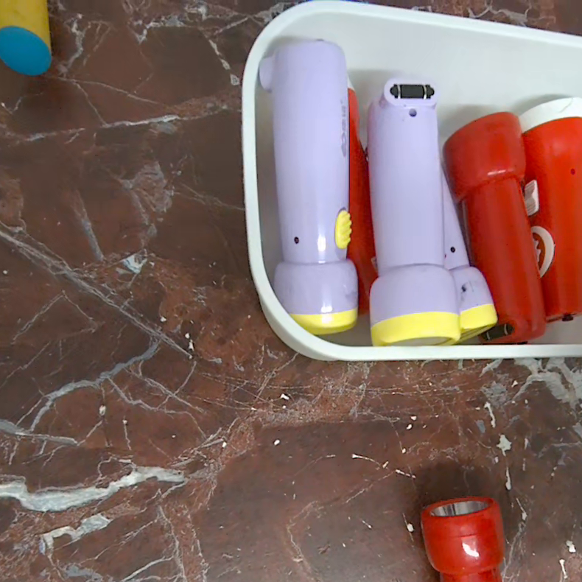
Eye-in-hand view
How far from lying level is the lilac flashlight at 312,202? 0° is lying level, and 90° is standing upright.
22 degrees

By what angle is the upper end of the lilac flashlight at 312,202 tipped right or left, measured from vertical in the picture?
4 degrees left

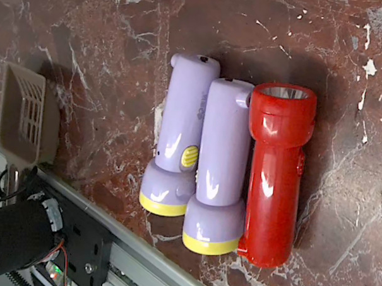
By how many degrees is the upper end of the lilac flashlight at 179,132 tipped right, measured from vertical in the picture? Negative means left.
11

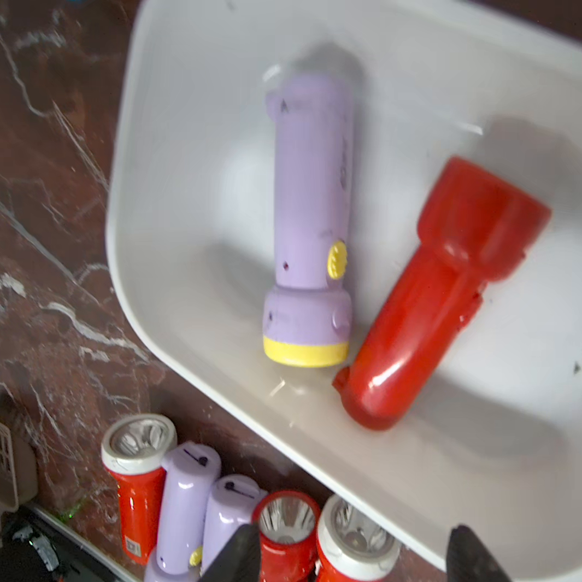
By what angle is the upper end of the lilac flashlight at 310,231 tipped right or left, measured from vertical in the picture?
3 degrees right

